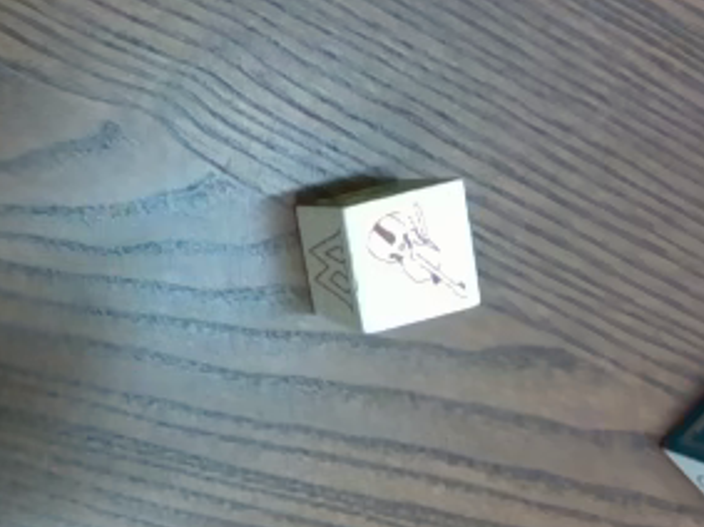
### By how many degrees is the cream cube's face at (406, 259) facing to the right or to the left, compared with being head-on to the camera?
right by 28 degrees

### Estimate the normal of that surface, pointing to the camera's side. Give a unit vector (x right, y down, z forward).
[0.42, 0.07, -0.91]

